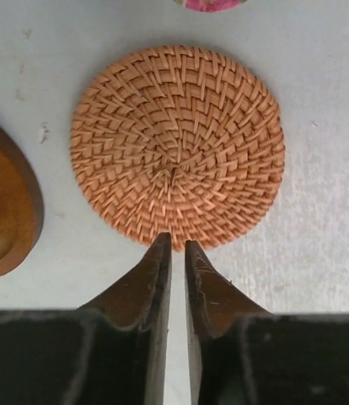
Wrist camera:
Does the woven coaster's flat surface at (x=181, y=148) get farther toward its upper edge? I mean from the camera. No
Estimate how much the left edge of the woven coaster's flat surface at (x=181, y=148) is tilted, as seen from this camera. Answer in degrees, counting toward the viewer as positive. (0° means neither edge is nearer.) -8
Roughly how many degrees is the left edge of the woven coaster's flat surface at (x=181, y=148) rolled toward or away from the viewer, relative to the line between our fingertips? Away from the viewer by 7°
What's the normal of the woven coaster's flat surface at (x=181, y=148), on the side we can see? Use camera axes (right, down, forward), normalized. x=-0.14, y=0.51, z=-0.85
